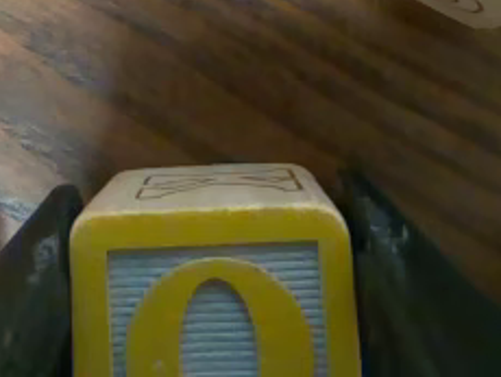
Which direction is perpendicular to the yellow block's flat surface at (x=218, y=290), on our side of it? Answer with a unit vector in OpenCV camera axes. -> x=0.07, y=0.14, z=-0.99
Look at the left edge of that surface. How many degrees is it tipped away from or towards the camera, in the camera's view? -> 1° towards the camera
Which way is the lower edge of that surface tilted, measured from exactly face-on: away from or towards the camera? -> Away from the camera
